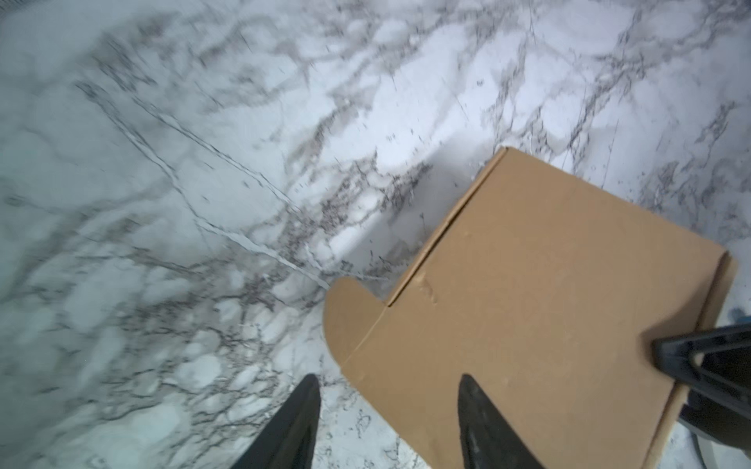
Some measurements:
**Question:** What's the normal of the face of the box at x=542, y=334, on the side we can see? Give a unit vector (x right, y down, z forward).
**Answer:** (-0.20, -0.34, -0.92)

